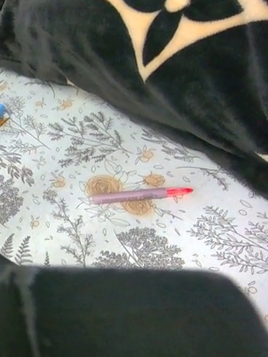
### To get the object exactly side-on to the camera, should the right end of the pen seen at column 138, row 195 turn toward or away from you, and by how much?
Turn it toward me by 8 deg.

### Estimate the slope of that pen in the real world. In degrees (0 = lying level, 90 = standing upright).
0 deg.

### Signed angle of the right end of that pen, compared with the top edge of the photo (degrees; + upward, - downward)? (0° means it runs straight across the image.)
5

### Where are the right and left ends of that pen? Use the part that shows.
column 192, row 190 and column 90, row 199

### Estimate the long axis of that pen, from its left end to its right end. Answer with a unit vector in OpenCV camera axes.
[0.98, -0.14, 0.13]

